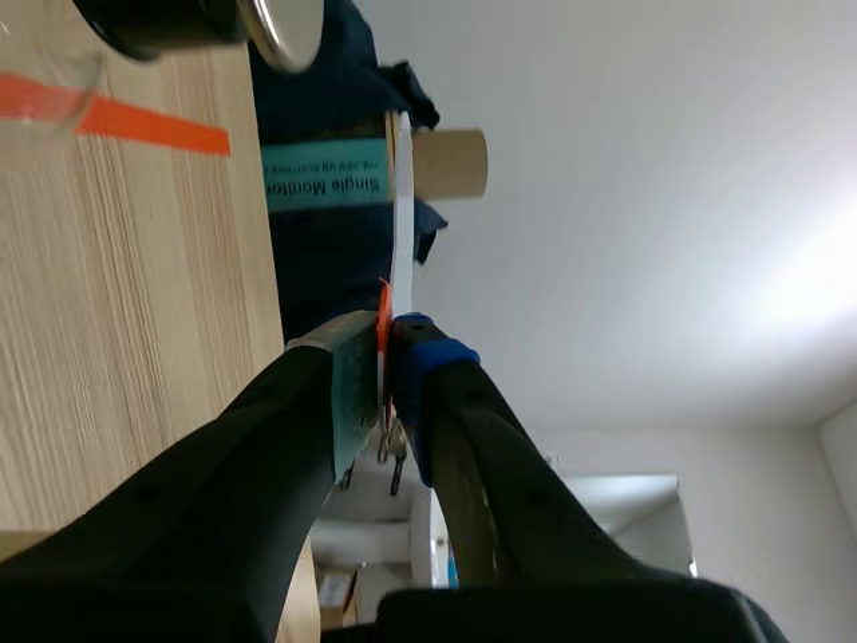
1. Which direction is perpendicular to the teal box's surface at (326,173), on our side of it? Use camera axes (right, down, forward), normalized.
(0.10, 0.23, -0.97)
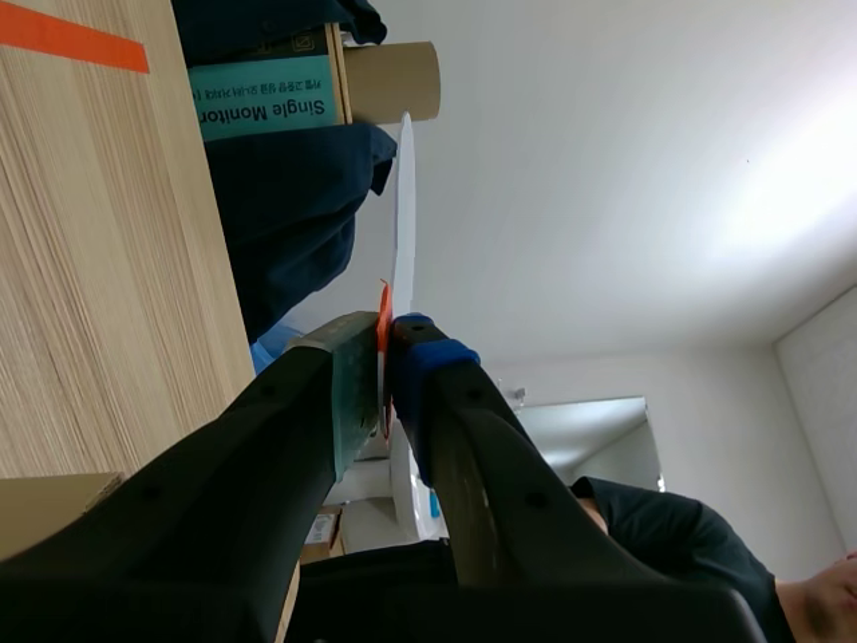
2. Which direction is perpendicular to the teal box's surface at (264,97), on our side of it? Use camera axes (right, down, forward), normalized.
(0.17, 0.33, -0.93)
